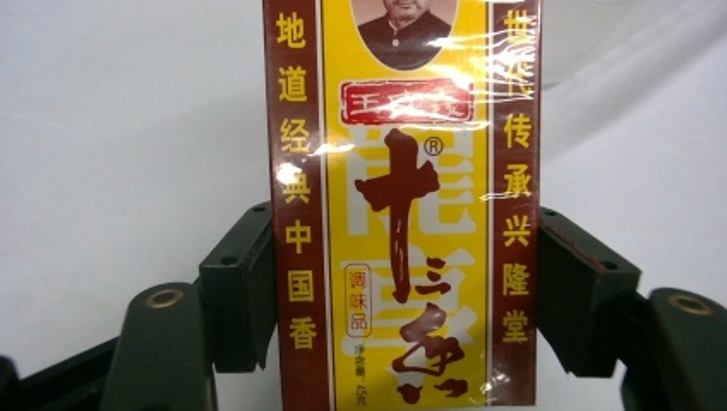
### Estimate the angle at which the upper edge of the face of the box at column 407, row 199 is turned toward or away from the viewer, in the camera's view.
4° toward the viewer

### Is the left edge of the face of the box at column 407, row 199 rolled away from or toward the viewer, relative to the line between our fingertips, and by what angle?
3° away from the viewer

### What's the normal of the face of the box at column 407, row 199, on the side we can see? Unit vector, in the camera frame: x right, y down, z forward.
(-0.05, 0.09, -0.99)

